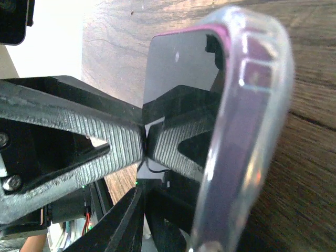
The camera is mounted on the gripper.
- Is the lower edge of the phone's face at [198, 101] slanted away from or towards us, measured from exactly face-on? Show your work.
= Normal (right, down, forward): x=-0.79, y=-0.11, z=-0.60
Result: towards us
